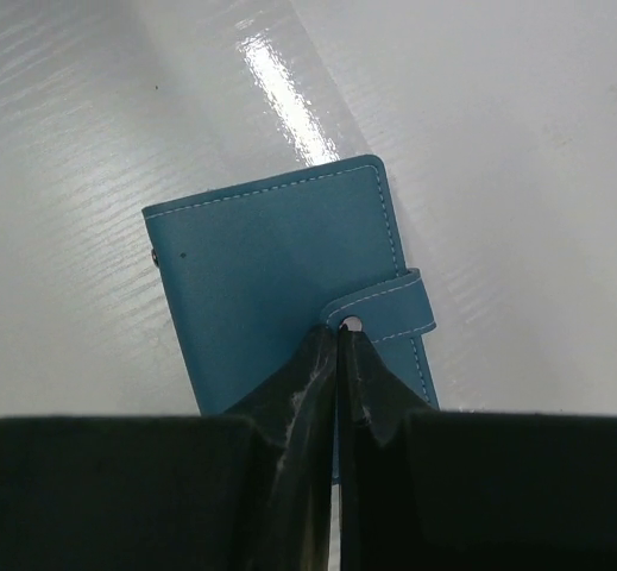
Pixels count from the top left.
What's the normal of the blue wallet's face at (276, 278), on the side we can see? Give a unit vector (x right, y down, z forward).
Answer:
[0.04, 0.06, -1.00]
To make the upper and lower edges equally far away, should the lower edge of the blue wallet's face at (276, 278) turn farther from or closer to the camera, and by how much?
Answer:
Turn it 3 degrees closer to the camera.
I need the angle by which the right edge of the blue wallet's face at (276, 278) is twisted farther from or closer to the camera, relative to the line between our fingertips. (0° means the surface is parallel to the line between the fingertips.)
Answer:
7 degrees farther.
